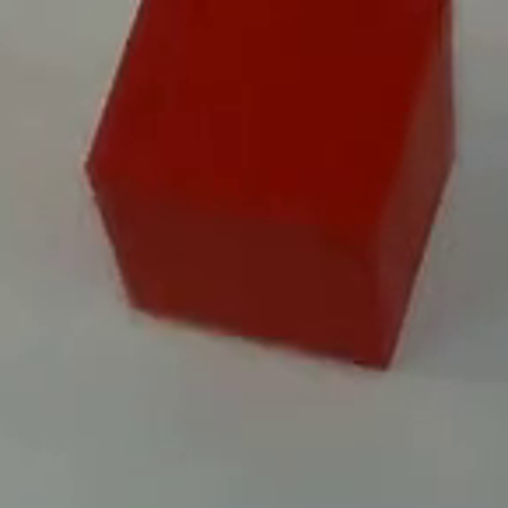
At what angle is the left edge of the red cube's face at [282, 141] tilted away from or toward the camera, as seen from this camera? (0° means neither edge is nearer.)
7 degrees away from the camera.

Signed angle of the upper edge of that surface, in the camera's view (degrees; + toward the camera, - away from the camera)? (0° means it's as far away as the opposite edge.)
-32

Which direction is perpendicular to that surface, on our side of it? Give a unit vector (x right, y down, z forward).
(-0.11, -0.49, -0.87)

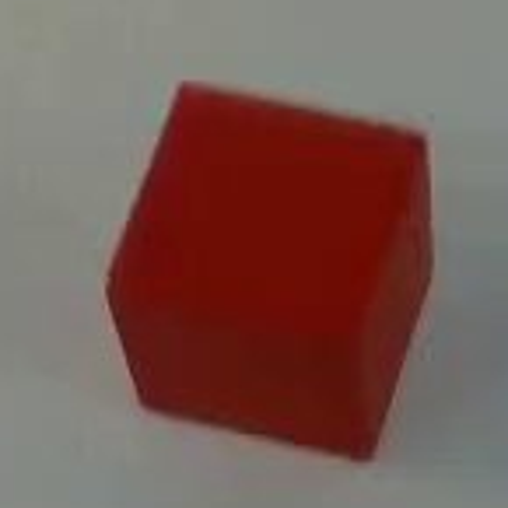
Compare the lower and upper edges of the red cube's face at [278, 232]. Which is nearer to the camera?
The lower edge.

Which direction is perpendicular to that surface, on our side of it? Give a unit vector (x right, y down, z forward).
(-0.11, -0.55, -0.83)

